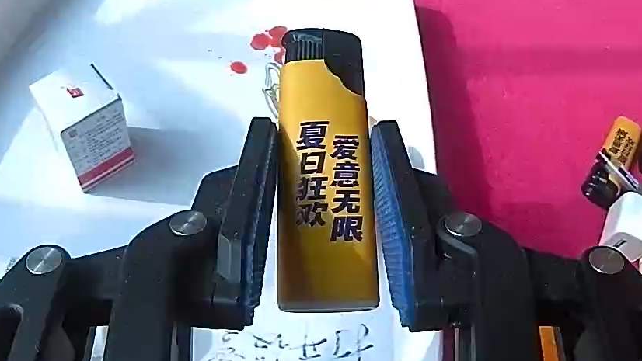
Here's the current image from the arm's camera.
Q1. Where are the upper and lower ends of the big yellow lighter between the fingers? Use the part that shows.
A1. (317, 28) and (333, 311)

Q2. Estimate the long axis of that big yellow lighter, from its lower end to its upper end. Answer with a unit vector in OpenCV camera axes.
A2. x=-0.05, y=-0.93, z=0.36

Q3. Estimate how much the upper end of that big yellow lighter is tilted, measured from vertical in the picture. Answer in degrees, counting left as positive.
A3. 3

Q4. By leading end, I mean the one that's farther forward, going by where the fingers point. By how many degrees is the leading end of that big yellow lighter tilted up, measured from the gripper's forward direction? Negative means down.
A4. 35

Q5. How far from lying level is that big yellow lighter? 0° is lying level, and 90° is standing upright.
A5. 12 degrees.

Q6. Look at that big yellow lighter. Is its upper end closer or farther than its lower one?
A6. Farther.

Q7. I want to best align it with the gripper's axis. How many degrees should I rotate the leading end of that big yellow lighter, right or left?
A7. Turn it 3 degrees right.

